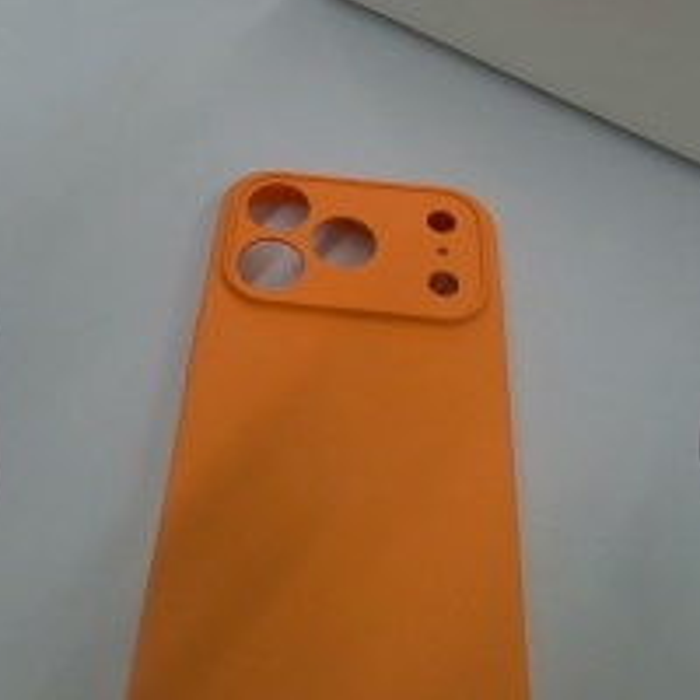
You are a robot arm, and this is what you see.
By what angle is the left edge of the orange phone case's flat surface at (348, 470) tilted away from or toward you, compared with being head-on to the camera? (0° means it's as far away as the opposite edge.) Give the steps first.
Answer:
Normal (right, down, forward): (0.11, -0.47, -0.87)
Result: 7° toward
